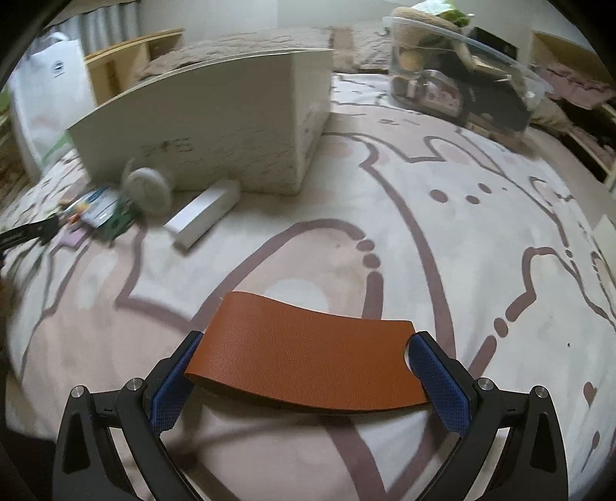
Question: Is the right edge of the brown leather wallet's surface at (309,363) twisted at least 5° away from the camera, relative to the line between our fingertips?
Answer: Yep

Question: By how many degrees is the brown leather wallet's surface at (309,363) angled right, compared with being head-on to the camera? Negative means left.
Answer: 17

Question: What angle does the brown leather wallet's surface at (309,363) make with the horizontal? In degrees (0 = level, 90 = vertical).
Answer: 18°

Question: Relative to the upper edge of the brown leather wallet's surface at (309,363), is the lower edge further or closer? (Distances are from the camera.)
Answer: Closer

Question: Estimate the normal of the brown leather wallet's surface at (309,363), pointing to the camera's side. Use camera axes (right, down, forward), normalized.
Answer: (0.27, -0.73, -0.63)

